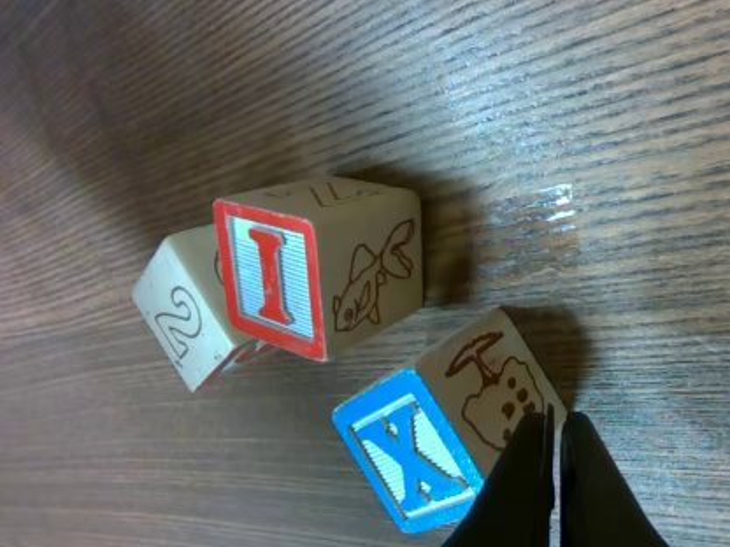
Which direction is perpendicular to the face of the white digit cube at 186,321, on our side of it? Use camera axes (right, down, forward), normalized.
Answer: [-0.70, 0.30, -0.65]
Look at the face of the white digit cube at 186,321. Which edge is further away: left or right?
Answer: left
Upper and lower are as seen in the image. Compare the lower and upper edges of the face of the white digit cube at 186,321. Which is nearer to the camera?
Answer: upper
